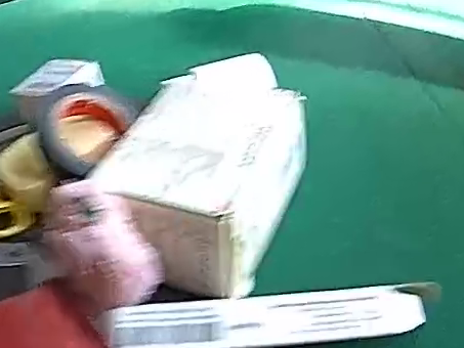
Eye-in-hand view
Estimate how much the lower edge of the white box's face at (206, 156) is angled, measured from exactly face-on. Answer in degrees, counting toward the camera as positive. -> 58
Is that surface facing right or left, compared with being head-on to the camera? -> Left.
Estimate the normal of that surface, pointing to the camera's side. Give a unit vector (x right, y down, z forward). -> x=-0.07, y=-0.83, z=-0.55
